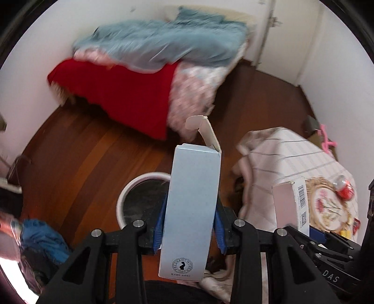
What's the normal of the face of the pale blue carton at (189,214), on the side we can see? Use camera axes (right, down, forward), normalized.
(-0.05, -0.25, -0.97)
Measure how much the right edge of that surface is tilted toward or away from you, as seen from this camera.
toward me by 2°
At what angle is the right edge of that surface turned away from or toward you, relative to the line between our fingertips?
toward me by 3°
